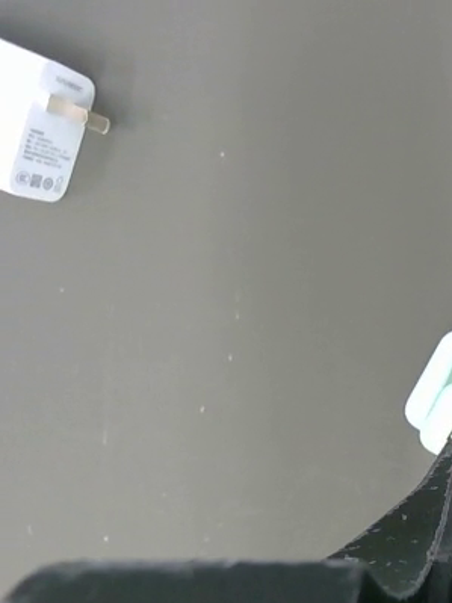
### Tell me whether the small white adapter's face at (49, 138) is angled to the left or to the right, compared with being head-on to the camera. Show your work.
Normal (right, down, forward): x=0.78, y=0.43, z=-0.46
Result: Right

